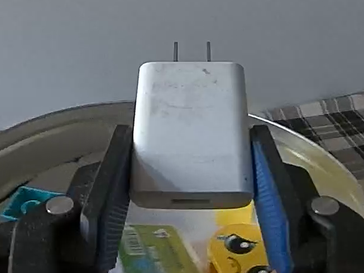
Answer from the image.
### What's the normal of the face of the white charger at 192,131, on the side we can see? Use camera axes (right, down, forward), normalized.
(-0.03, -0.39, -0.92)

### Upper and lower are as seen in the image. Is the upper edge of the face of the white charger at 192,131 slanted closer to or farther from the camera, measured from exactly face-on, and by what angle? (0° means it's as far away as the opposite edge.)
24 degrees farther from the camera

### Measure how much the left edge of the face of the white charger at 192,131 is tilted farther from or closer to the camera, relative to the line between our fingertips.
1 degree farther from the camera

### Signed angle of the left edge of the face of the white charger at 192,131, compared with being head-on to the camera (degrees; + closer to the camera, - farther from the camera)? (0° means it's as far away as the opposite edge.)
0

